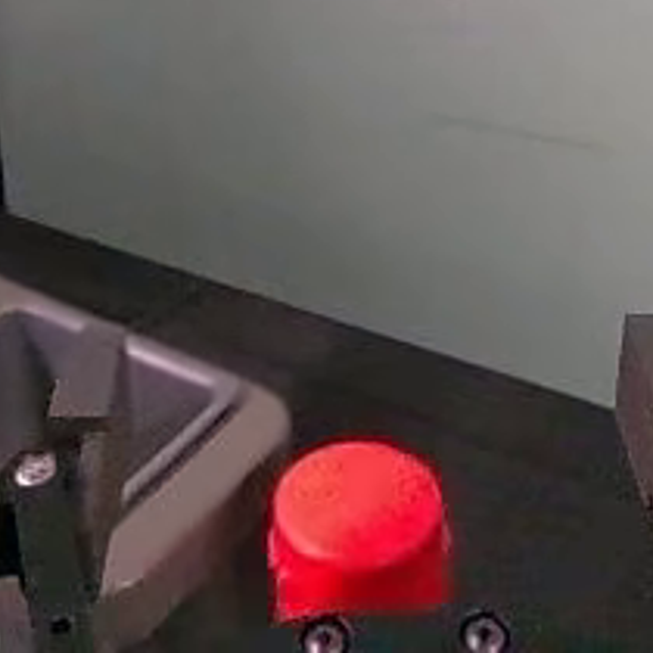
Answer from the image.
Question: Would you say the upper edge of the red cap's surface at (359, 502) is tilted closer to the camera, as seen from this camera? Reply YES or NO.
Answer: NO

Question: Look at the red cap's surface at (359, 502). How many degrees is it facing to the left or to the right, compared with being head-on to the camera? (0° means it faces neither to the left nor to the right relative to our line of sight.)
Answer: left by 3°

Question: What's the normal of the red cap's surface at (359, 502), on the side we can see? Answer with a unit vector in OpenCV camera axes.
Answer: [-0.05, -0.72, -0.69]

